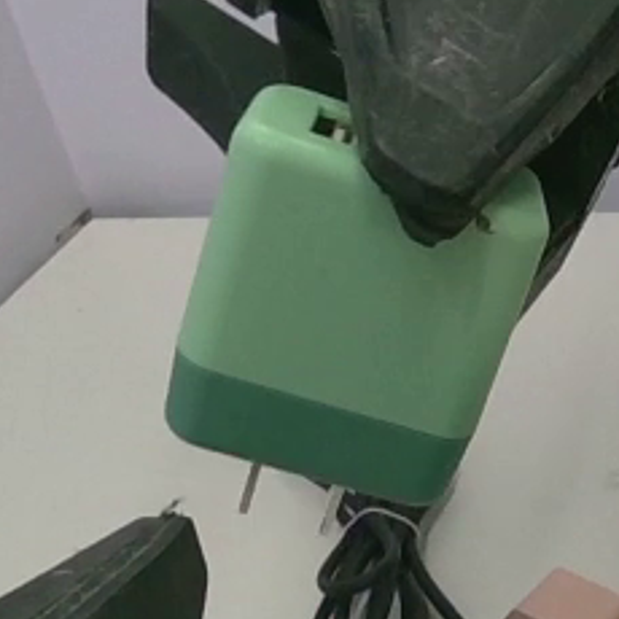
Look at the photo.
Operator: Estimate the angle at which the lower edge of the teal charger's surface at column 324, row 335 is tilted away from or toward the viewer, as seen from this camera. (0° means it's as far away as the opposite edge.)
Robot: Away by 24 degrees.
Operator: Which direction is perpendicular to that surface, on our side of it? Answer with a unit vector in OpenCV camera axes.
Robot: [-0.11, 0.38, -0.92]
